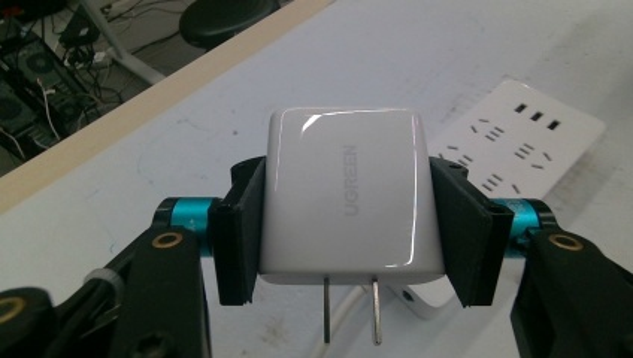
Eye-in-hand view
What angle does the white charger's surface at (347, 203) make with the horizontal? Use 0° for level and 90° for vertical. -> 13 degrees
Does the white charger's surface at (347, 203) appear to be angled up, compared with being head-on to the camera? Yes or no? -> Yes
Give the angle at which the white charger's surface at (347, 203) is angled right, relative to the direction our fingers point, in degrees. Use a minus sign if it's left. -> -7
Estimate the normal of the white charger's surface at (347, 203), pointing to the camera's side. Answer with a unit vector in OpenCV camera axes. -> x=-0.10, y=-0.37, z=-0.92
